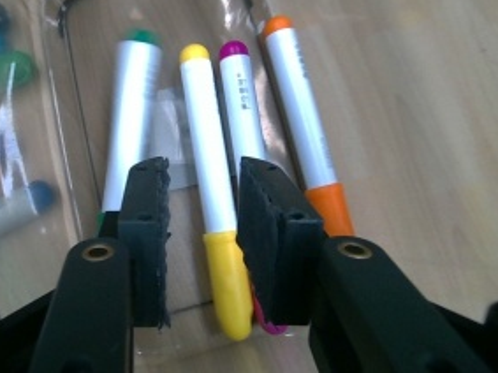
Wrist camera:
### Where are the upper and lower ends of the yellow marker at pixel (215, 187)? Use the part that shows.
(192, 44) and (239, 340)

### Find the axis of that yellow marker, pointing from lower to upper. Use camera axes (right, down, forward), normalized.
[-0.16, -0.98, 0.08]

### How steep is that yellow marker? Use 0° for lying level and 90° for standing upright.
1°

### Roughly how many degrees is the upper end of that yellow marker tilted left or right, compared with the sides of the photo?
left by 9°

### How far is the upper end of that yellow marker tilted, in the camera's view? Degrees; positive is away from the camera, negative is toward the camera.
6

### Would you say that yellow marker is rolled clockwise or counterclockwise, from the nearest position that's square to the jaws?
counterclockwise

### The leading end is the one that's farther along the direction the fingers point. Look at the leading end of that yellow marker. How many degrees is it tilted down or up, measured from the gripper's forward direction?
up by 62°

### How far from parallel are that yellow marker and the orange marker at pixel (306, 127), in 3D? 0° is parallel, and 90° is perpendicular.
4°

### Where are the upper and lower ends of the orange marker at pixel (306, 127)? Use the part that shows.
(274, 17) and (337, 237)

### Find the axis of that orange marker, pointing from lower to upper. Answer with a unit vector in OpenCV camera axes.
[-0.24, -0.97, 0.06]

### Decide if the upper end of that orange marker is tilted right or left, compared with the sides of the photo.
left

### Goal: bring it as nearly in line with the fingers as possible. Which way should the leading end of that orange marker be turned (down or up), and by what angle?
turn it down by 62°

